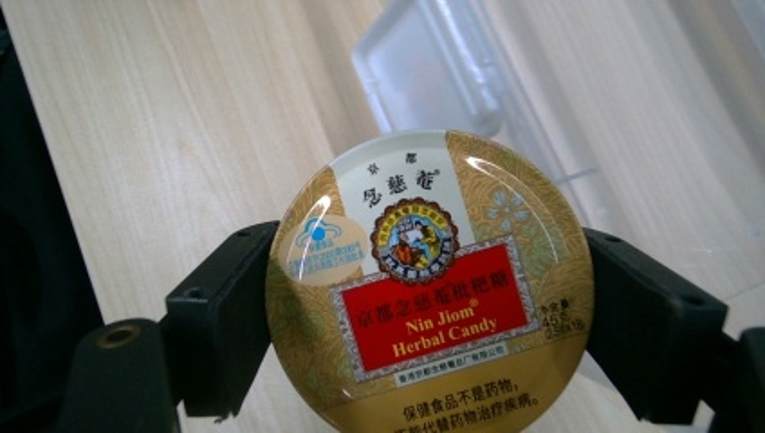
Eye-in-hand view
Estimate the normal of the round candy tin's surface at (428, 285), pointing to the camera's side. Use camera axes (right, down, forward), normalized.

x=-0.01, y=-0.01, z=-1.00

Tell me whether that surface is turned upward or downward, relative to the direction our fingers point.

up

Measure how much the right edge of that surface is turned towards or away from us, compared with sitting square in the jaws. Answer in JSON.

{"direction": "towards", "degrees": 1}

